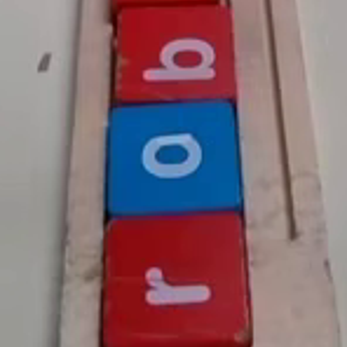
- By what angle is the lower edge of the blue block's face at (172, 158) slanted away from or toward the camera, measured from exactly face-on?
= 32° toward.
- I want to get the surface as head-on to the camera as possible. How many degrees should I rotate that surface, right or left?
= Turn it 4° right.
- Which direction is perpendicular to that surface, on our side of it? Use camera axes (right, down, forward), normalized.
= x=-0.05, y=-0.52, z=-0.86
